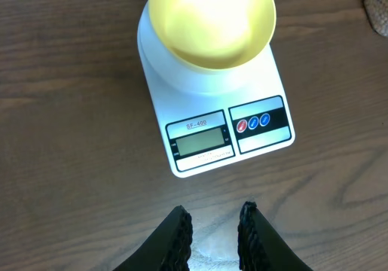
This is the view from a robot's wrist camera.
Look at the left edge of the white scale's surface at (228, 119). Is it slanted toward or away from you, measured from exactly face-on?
toward
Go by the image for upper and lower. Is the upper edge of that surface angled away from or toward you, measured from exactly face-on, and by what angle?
4 deg away
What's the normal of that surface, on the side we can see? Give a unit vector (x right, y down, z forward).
(0.09, -0.01, -1.00)
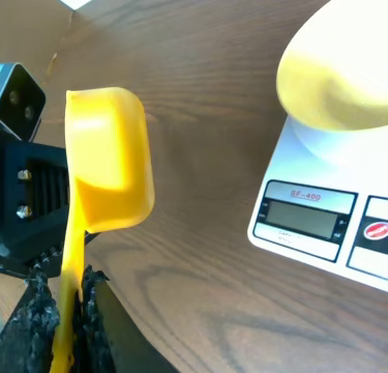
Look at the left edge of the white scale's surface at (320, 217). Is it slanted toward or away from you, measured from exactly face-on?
away
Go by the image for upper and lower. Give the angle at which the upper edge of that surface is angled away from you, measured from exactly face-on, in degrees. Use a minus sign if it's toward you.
10
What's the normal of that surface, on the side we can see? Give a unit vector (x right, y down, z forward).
(-0.62, -0.21, -0.76)
